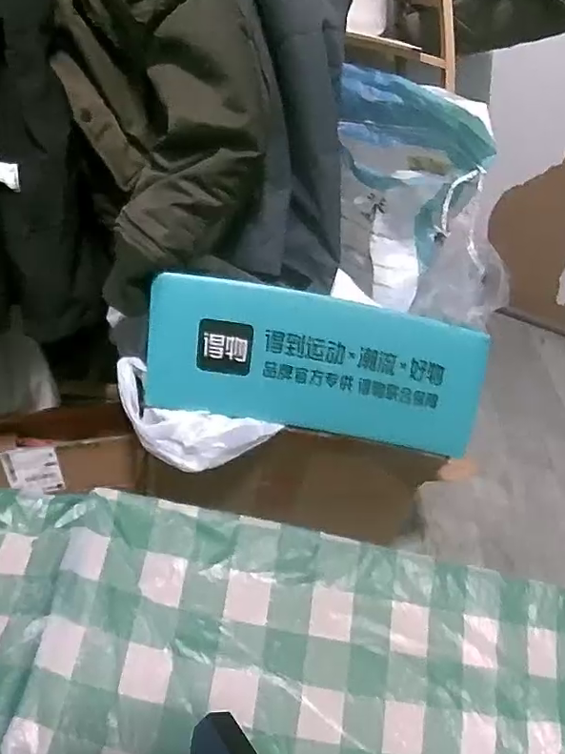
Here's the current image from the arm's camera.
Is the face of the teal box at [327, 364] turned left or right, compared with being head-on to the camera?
Right.
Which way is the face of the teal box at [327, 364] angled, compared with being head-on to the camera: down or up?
Down.
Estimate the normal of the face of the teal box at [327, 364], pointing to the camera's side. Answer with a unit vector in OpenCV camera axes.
[0.11, 0.29, -0.95]
